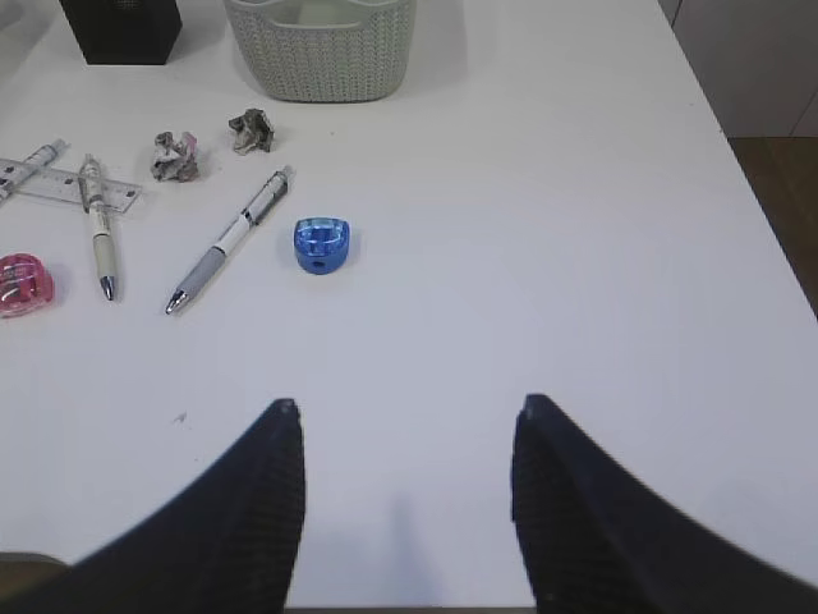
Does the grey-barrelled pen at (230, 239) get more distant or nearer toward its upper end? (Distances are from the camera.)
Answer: More distant.
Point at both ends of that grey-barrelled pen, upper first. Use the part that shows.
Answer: (290, 168) and (168, 314)
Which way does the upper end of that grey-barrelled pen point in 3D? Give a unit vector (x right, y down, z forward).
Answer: [0.40, -0.74, 0.55]
